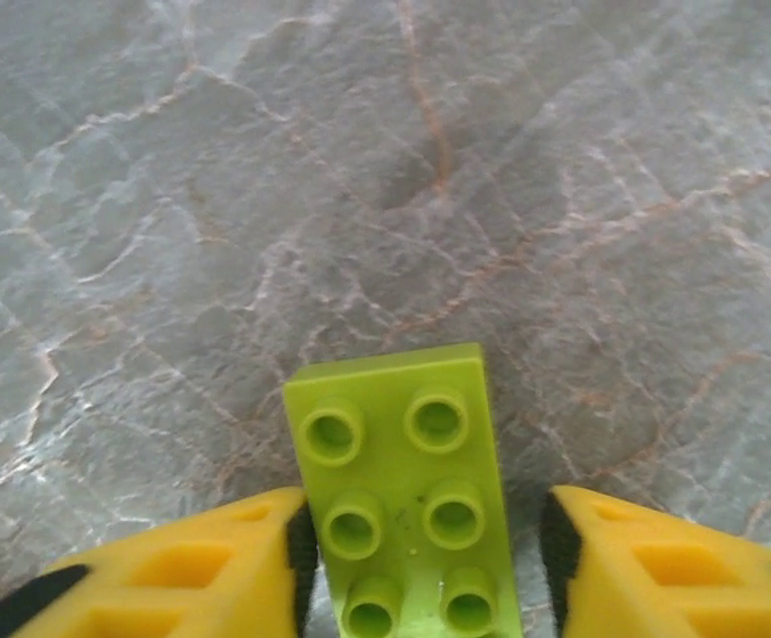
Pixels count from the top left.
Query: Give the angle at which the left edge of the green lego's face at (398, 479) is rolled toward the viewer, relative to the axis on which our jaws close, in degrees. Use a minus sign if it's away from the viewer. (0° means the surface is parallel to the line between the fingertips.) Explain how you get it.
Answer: Normal (right, down, forward): [-0.16, 0.24, -0.96]
Line between the fingertips: [1.00, 0.00, -0.09]
Result: -4
